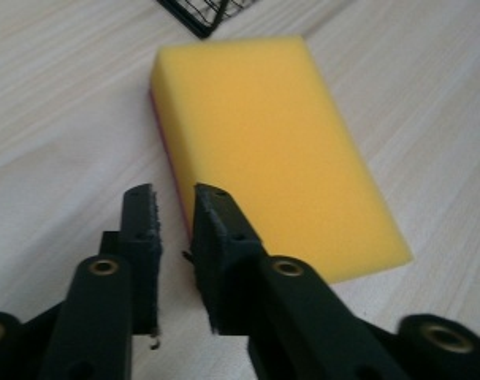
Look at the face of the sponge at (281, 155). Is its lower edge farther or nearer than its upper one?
Nearer
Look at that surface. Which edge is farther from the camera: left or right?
The right edge
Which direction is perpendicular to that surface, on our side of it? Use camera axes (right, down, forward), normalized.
(0.37, -0.34, -0.87)
